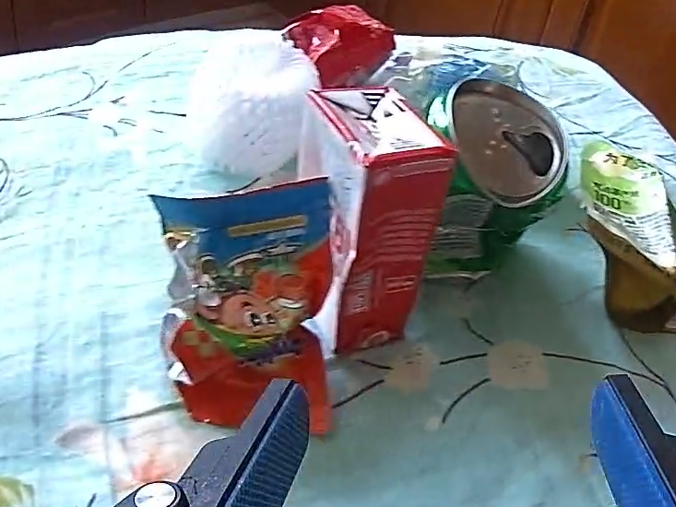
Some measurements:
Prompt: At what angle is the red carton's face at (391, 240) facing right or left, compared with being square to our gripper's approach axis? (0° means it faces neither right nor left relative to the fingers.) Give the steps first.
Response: Normal (right, down, forward): (0.39, 0.64, -0.66)
Fingers: (0.17, -0.29, 0.94)
Result: right by 34 degrees

